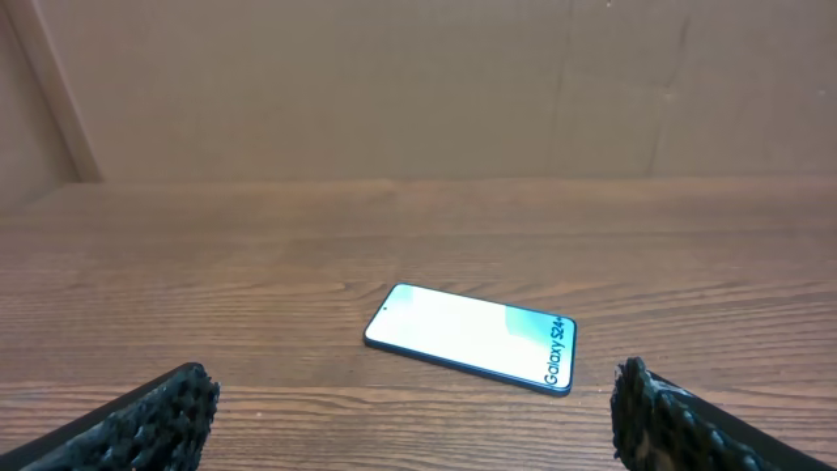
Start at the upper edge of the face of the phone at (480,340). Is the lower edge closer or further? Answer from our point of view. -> closer
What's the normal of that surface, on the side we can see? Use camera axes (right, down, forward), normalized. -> x=-0.03, y=-0.85, z=-0.53
